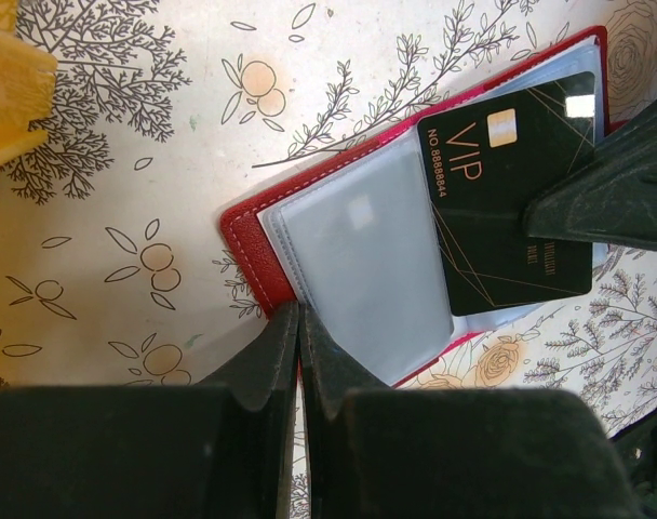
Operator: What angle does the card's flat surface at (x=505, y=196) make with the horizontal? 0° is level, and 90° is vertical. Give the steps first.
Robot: Normal (right, down, forward): x=-0.09, y=0.45, z=-0.89
Up: x=0.40, y=0.34, z=-0.85
Result: 29 degrees
